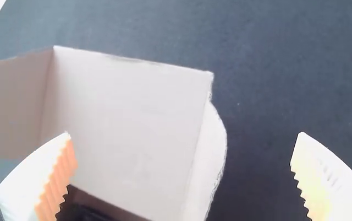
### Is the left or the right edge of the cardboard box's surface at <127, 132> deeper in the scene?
Left.

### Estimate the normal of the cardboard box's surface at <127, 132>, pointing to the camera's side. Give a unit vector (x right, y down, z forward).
x=-0.30, y=0.00, z=-0.95

